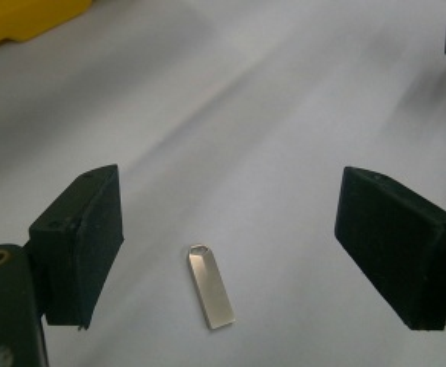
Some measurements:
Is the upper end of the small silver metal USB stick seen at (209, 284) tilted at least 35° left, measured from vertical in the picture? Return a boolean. false
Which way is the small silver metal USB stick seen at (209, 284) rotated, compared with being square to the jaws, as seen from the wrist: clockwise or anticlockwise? anticlockwise
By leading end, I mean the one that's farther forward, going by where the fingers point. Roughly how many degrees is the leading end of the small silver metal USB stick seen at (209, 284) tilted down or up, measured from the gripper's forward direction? up by 48°
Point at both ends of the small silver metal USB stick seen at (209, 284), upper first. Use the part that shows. (196, 244) and (222, 327)
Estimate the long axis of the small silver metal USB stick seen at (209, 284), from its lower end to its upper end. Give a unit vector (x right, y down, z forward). (-0.33, -0.87, 0.37)
